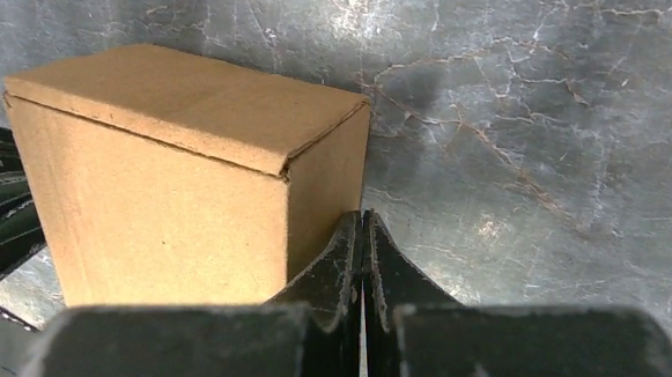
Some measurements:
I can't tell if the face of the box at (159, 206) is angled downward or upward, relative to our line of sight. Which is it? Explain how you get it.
Normal (right, down, forward): [-0.40, 0.45, -0.80]
Result: Downward.
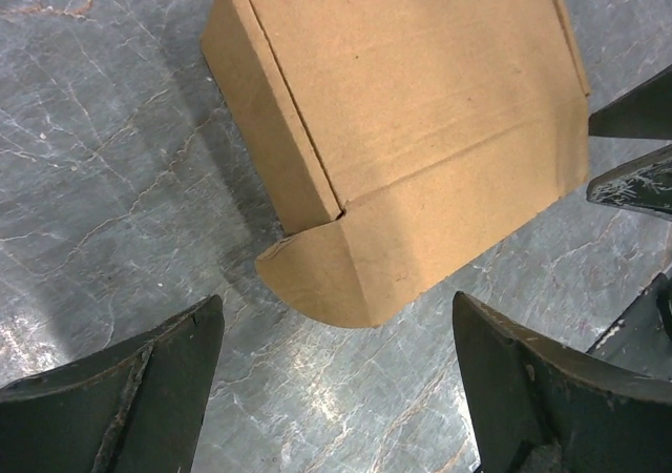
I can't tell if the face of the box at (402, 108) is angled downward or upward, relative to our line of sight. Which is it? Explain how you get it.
Normal (right, down, forward): [0.46, -0.09, -0.88]
Result: Upward.
